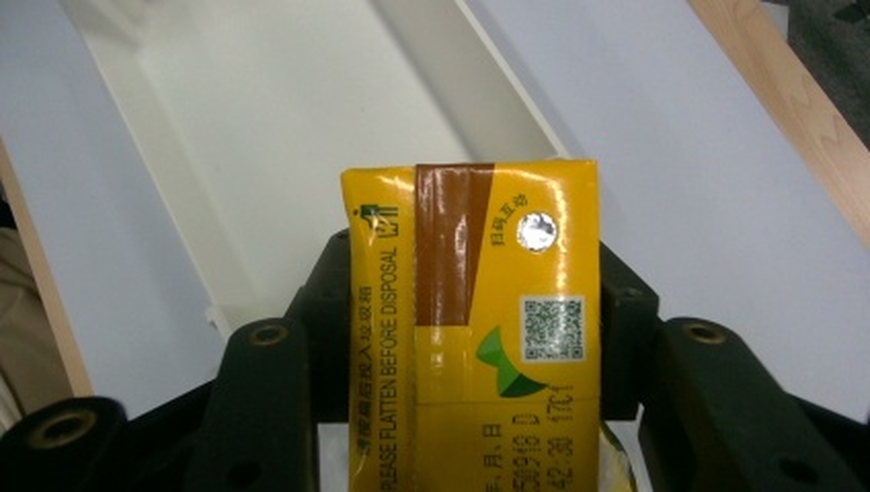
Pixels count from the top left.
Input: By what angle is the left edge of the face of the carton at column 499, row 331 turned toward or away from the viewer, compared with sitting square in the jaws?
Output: 0 degrees.
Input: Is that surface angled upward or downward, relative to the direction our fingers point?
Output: Up.
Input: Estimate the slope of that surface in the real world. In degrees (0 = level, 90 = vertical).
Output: 11 degrees.
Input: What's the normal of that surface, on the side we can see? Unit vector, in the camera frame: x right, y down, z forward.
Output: x=0.01, y=-0.01, z=-1.00
